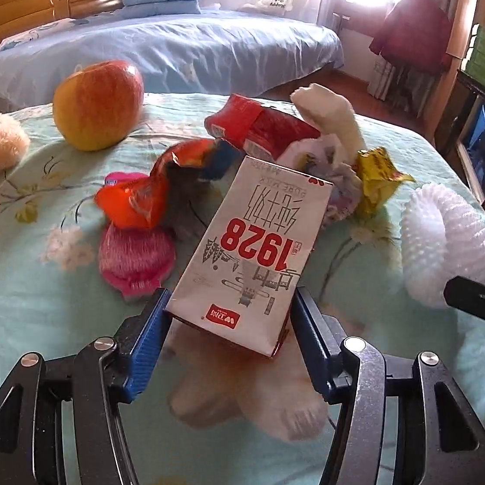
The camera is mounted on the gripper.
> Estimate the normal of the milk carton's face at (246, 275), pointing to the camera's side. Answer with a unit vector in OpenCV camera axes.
(-0.08, -0.33, -0.94)
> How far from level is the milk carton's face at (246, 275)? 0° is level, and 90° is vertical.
21°
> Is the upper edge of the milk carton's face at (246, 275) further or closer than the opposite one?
Further
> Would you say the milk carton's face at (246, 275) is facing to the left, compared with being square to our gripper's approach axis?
Yes
